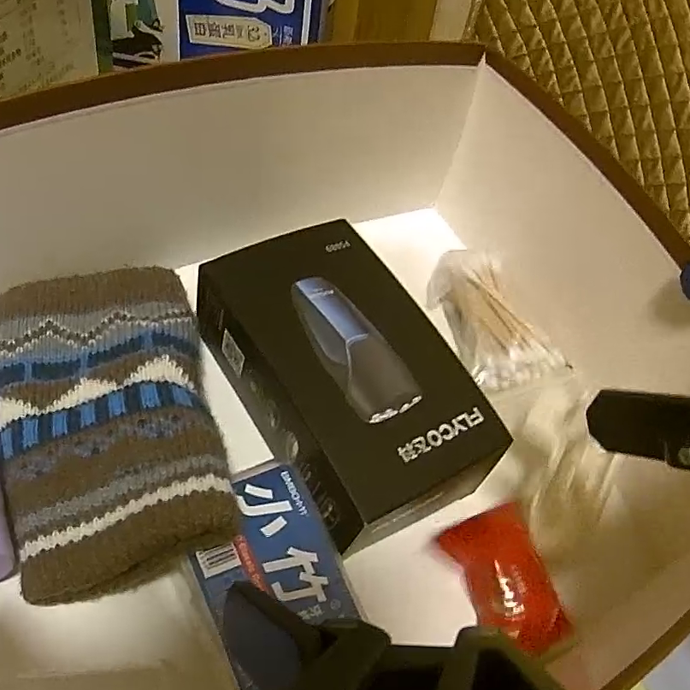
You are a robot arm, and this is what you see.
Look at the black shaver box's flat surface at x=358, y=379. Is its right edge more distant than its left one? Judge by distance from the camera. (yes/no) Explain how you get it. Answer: Normal (right, down, forward): [0.25, -0.58, -0.78]
Result: Yes.
